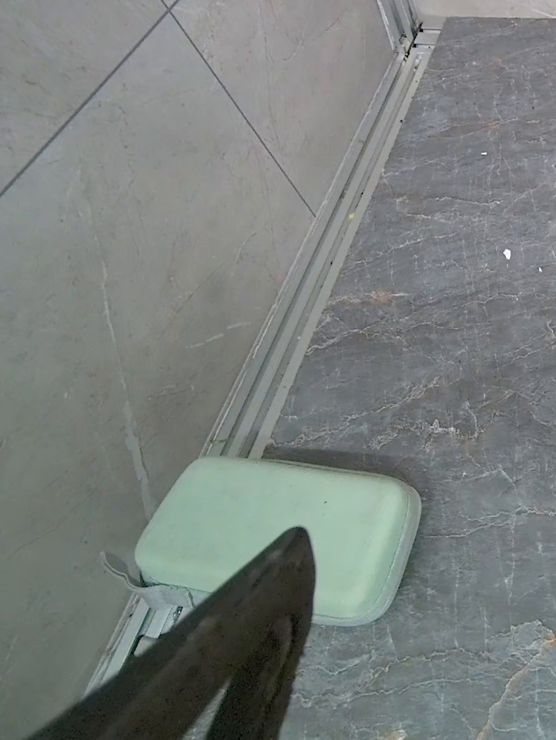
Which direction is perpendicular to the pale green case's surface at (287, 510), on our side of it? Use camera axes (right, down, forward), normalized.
[-0.53, -0.51, -0.68]
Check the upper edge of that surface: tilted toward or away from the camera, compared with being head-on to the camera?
away from the camera
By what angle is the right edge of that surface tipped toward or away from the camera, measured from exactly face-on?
toward the camera by 34°
